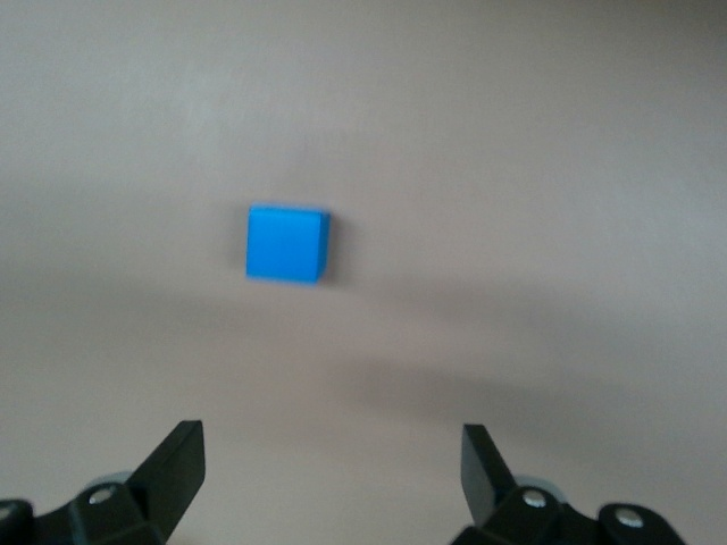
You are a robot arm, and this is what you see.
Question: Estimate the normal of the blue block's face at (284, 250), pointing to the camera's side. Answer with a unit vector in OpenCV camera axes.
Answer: (-0.01, 0.17, -0.98)

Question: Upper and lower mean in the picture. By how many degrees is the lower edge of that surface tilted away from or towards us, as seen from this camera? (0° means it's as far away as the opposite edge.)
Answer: away by 7 degrees

